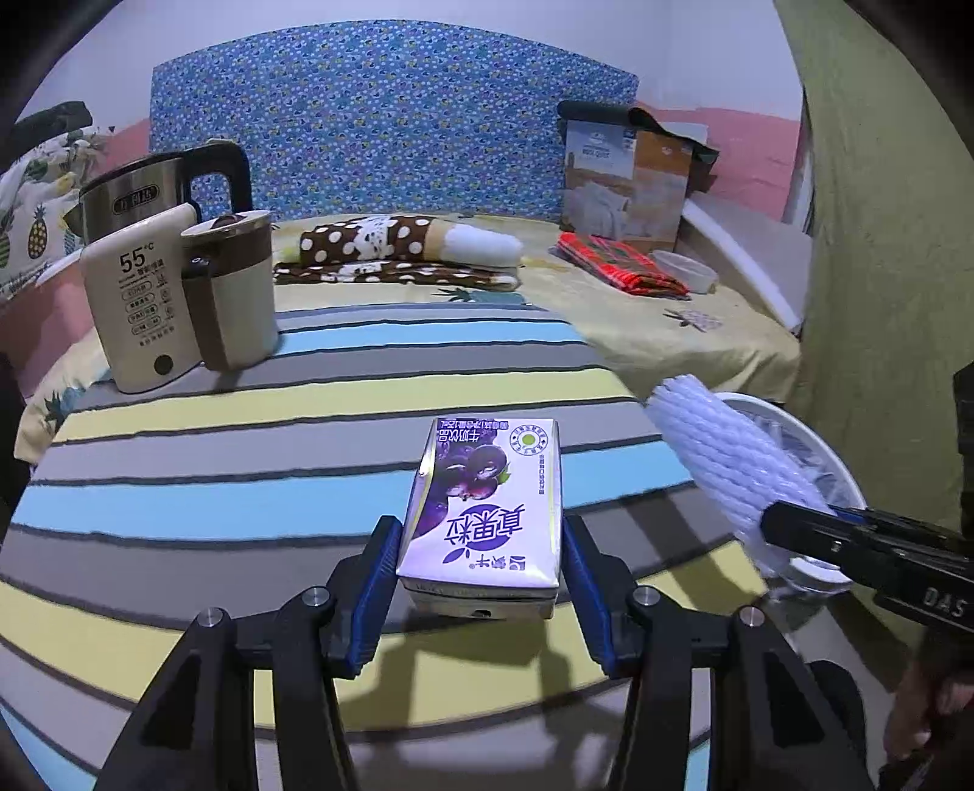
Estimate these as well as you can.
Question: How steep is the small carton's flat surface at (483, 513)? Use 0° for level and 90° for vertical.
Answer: 10°

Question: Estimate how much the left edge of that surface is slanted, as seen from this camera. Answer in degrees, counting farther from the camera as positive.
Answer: 4

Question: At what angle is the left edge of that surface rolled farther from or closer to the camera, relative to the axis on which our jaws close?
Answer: 4° farther from the camera

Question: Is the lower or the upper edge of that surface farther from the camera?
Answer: the upper edge

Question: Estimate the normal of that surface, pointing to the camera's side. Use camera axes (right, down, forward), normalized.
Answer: (-0.05, -0.78, -0.63)

